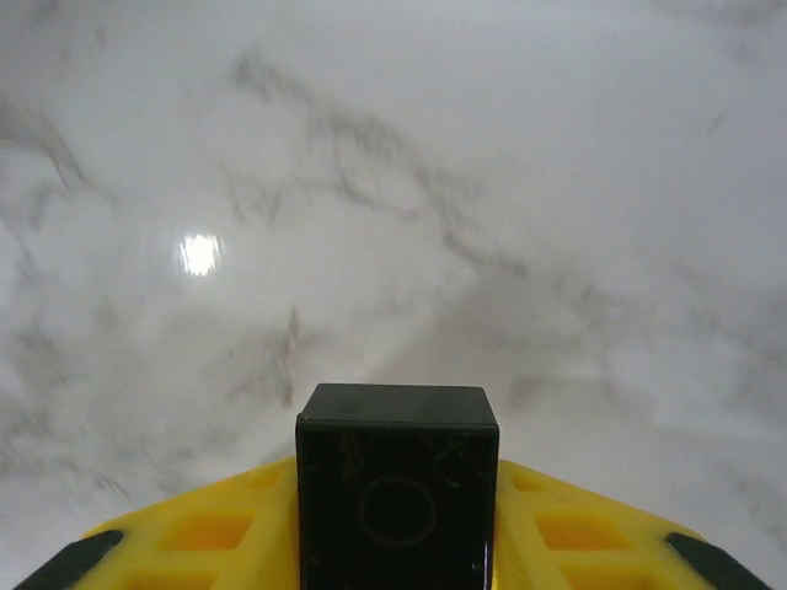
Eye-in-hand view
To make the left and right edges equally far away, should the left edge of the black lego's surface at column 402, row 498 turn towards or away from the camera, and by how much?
Turn it towards the camera by 6°.
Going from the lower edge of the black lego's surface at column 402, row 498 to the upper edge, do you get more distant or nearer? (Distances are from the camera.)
Nearer.
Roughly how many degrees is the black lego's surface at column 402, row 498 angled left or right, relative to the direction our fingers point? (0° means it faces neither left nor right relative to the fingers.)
Left by 6°.
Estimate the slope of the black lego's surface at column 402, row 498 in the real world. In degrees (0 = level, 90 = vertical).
7°.
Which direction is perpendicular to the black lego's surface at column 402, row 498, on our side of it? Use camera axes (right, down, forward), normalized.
[-0.11, 0.11, -0.99]
